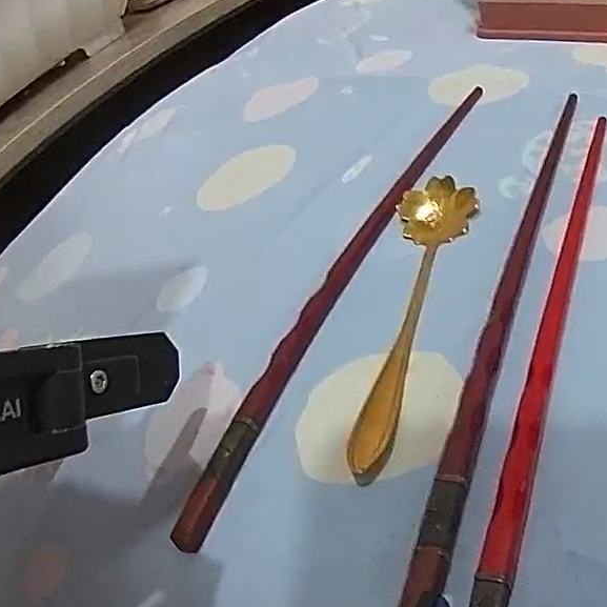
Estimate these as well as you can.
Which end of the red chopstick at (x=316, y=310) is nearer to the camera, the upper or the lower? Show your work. Ends: lower (x=181, y=550); upper (x=480, y=88)
Axis, upper to lower (right, down, forward): [-0.46, 0.68, -0.57]
Result: the lower end
